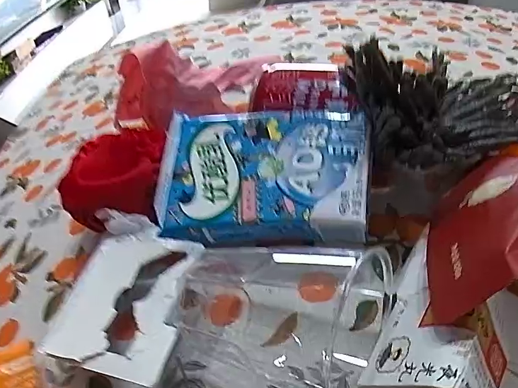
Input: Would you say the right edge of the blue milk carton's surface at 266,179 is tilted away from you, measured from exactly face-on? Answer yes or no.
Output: No
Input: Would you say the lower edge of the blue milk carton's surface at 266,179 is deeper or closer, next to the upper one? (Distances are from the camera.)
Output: Closer
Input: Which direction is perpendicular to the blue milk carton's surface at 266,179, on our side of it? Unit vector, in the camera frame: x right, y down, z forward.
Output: x=-0.32, y=-0.37, z=-0.87
